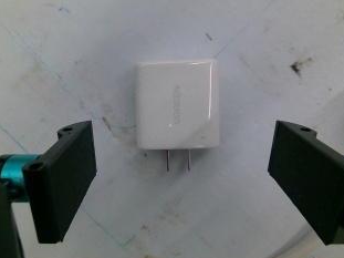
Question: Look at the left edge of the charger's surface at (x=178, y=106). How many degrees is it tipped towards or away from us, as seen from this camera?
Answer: 0 degrees

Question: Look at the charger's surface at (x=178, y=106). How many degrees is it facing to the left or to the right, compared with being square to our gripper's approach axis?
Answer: 5 degrees left

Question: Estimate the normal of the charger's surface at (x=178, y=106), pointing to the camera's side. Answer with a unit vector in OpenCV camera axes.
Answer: x=-0.04, y=0.08, z=-1.00

